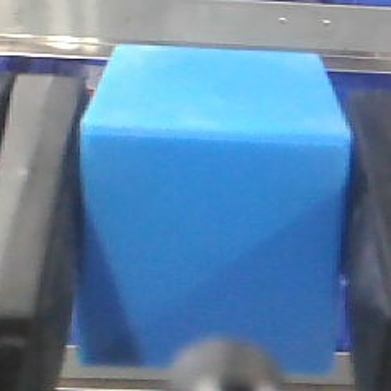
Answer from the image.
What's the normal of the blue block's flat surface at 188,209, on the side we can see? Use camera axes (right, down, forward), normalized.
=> [0.04, 0.59, -0.81]
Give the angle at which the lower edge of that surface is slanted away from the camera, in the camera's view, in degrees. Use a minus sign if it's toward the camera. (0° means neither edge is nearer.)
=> 37
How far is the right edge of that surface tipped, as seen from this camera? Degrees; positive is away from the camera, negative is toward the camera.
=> 2
